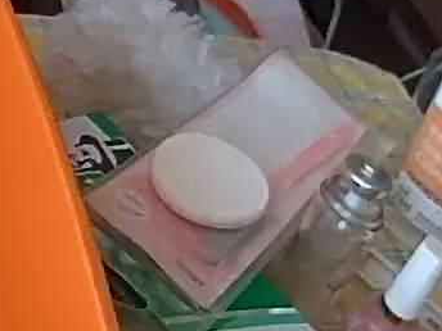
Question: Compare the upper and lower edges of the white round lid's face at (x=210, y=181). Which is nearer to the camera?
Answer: lower

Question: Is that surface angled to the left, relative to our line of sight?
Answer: no

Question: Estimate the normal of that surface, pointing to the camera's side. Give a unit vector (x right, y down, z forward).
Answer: [0.30, -0.73, -0.61]

